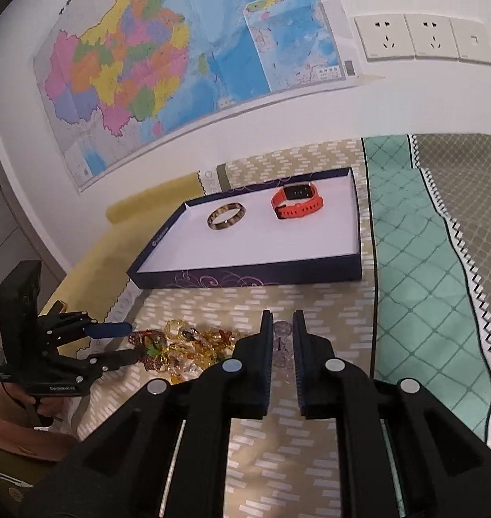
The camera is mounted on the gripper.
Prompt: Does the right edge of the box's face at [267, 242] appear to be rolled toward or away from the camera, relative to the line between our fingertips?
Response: Toward.

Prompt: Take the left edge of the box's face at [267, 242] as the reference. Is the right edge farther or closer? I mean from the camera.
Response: Closer.

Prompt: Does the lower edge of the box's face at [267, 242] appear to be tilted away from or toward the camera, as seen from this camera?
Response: Toward.

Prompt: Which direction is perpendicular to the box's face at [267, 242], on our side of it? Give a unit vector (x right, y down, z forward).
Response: (-0.38, -0.71, -0.60)

